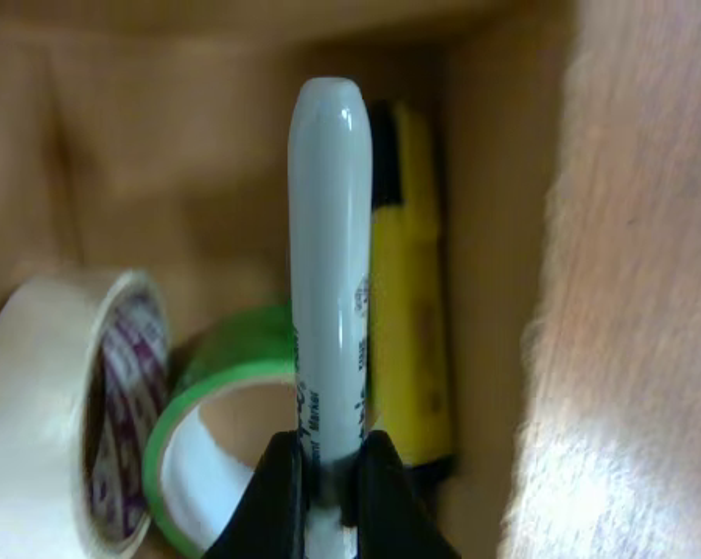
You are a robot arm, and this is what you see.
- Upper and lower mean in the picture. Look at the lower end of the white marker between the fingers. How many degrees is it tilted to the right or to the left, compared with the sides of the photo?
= 1 degree to the right.
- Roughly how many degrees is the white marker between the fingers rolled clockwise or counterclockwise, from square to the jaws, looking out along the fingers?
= 1 degree counterclockwise.
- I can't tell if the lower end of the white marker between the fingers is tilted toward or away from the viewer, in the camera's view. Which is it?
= Away from the viewer.
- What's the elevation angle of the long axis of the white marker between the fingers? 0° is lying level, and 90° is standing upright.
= 1 degree.
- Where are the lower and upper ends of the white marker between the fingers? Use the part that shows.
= <334, 558> and <324, 78>
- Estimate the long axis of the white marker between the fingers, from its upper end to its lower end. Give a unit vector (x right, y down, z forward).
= (0.00, 0.94, 0.35)
